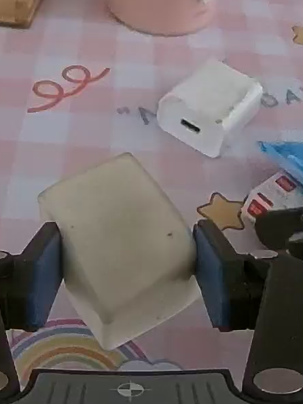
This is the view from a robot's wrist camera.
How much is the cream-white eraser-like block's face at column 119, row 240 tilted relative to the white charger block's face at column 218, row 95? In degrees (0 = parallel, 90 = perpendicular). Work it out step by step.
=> Normal (right, down, forward): (0.07, -0.60, -0.79)
Other normal: (0.10, -0.59, -0.80)
Result: 2 degrees
